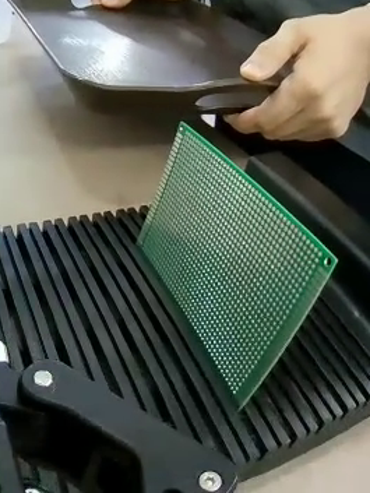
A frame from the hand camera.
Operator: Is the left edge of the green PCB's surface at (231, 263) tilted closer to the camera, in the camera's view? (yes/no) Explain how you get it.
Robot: Normal (right, down, forward): x=-0.80, y=-0.04, z=-0.60
Result: no
